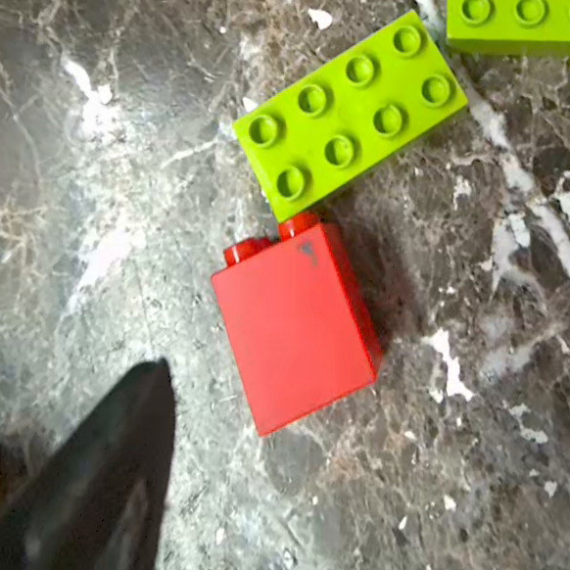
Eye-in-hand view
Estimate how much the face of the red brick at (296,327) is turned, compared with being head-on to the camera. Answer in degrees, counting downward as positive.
8

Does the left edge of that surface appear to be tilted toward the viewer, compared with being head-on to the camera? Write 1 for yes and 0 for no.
0

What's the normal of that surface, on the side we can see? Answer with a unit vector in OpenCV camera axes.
(-0.20, 0.08, -0.98)

